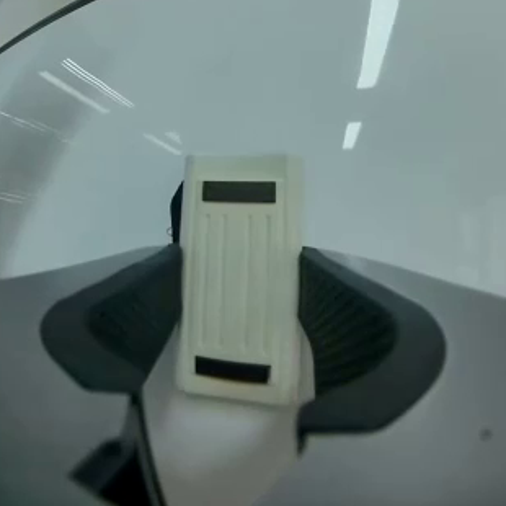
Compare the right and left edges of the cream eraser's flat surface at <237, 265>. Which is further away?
the left edge
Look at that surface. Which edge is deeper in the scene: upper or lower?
the lower edge
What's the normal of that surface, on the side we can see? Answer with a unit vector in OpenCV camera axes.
(-0.10, 0.19, -0.98)
